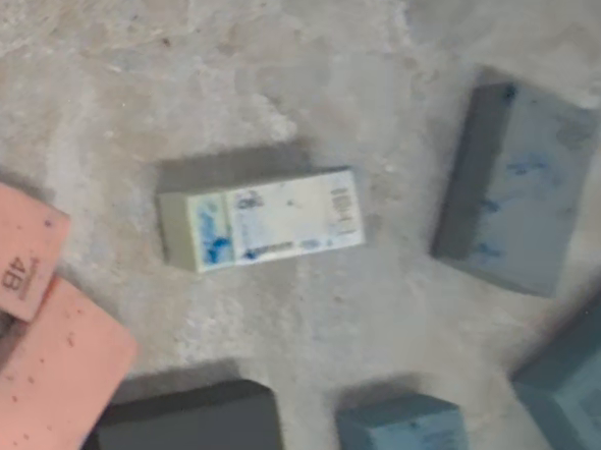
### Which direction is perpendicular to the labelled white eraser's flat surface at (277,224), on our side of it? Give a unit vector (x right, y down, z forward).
(0.67, 0.07, -0.74)

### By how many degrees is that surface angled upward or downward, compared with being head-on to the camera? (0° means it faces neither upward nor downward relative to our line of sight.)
5° downward

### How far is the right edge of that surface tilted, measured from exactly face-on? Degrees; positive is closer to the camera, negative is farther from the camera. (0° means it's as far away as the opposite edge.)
-41

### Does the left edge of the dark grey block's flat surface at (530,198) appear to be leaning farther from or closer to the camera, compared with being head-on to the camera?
Closer to the camera

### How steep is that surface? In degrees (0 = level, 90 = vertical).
1°

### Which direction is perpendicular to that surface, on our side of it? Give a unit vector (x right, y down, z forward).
(0.67, 0.07, -0.74)

